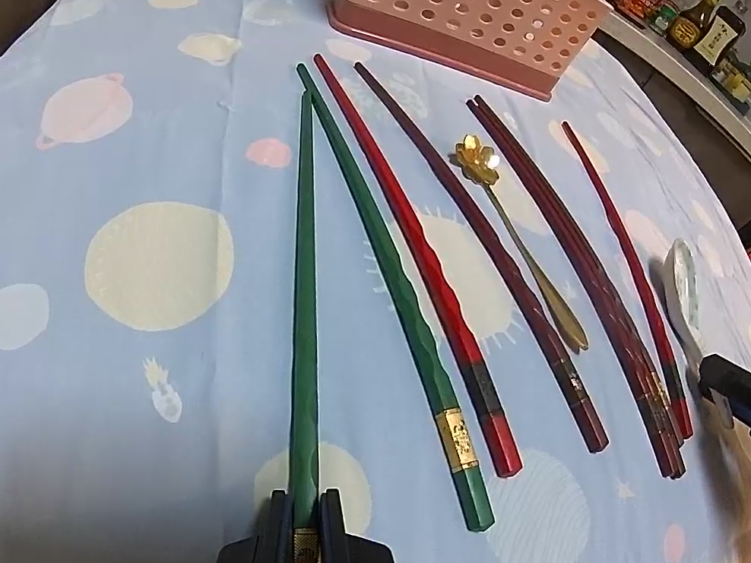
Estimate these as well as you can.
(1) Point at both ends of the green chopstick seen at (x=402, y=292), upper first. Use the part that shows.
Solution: (x=298, y=64) and (x=482, y=531)
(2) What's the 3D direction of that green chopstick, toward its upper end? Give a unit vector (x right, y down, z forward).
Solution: [-0.30, -0.82, 0.48]
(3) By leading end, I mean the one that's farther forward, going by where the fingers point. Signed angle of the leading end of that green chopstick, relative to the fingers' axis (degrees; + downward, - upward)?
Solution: -54
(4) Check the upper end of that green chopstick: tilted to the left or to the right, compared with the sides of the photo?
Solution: Left
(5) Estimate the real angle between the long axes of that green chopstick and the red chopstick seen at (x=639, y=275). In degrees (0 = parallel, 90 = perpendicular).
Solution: 15 deg
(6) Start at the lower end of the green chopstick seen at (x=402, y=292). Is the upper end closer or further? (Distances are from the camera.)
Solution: Further
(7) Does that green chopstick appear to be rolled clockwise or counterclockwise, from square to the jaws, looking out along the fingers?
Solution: CCW
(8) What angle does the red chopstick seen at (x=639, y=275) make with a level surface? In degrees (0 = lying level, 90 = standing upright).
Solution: 0 deg
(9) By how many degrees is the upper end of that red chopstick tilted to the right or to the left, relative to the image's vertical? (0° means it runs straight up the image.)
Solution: 21 deg left
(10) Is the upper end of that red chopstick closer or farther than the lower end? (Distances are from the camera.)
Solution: Farther
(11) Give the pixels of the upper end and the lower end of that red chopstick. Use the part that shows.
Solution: (x=563, y=122) and (x=686, y=440)
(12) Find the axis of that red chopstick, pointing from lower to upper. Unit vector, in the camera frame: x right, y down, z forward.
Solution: [-0.06, -0.81, 0.58]
